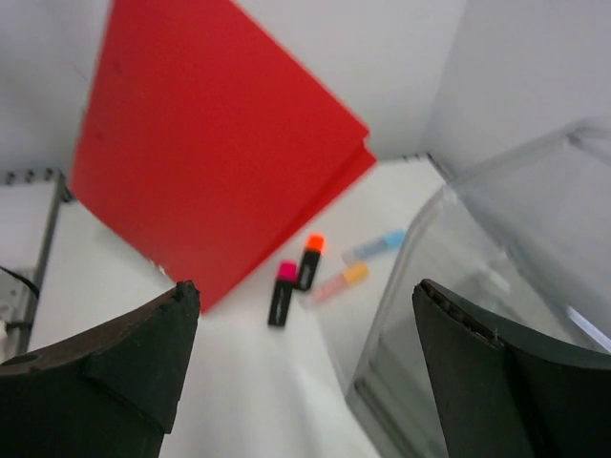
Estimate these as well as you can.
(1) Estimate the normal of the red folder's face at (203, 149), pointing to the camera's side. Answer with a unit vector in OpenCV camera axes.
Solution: x=-0.36, y=0.50, z=-0.79
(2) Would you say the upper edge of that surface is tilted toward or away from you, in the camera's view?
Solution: Toward
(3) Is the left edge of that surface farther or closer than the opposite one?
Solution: Farther
